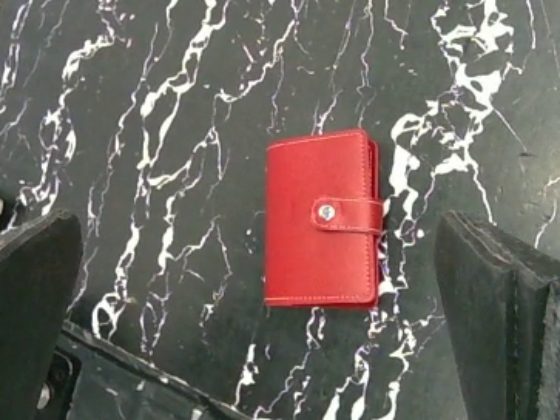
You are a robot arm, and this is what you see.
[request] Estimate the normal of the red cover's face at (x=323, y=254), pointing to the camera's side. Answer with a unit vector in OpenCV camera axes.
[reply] (-0.48, -0.14, -0.86)
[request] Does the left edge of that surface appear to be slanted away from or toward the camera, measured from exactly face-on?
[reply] Away
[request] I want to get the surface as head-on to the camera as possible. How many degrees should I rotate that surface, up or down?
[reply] Turn it 5 degrees down
